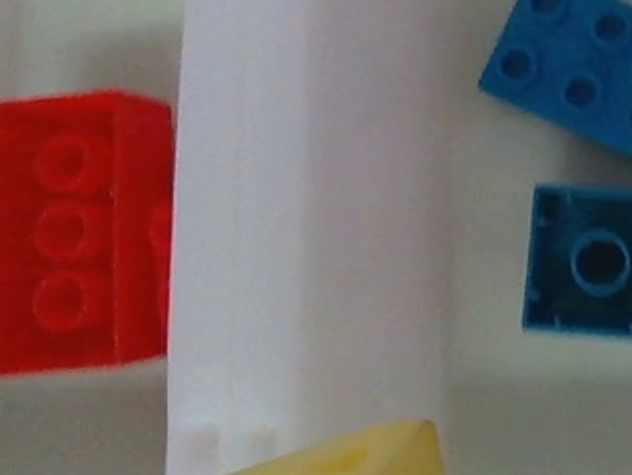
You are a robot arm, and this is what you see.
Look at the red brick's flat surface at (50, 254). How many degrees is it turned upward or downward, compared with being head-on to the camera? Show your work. Normal (right, down, forward): [-0.43, 0.02, -0.90]
Result: 2 deg down
